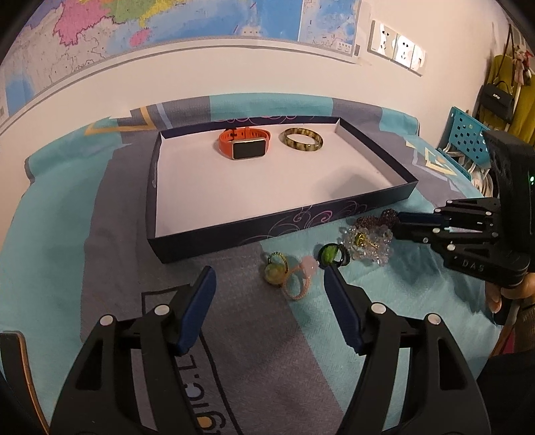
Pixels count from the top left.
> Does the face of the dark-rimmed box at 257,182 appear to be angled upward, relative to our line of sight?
Yes.
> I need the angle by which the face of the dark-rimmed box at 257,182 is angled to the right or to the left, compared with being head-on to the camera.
6° right.
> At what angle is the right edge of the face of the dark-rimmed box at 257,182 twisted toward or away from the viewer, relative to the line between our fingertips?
5° away.
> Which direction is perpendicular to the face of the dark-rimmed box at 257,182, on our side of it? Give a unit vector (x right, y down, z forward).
x=0.10, y=-0.65, z=-0.75
